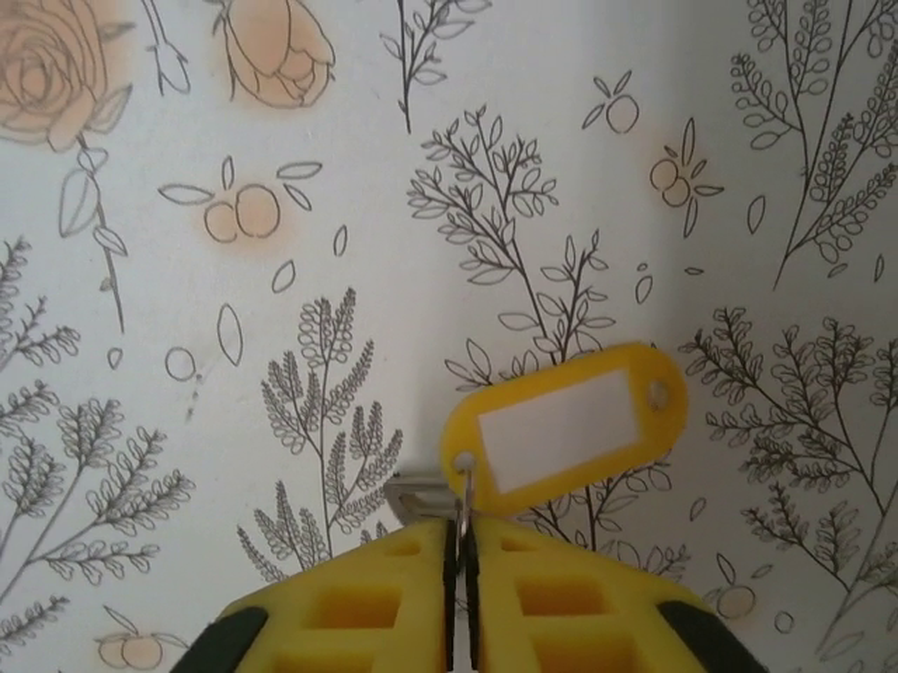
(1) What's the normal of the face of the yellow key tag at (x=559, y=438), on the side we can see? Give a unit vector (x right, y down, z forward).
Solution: (0.05, 0.14, -0.99)
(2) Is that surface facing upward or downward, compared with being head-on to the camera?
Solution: downward
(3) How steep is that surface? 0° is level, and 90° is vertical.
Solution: 8 deg
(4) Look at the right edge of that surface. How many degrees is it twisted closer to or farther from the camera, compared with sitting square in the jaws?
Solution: farther from the camera by 3 deg
